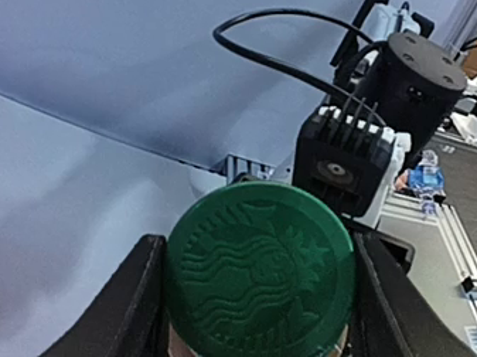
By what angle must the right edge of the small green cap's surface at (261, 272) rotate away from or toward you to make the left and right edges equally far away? Turn it away from me by 1°.
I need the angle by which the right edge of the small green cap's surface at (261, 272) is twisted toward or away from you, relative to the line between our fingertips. Toward by 2°.
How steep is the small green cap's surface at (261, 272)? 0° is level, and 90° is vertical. 52°.
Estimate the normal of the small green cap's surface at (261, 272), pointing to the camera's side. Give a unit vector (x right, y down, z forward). x=-0.07, y=-0.02, z=-1.00
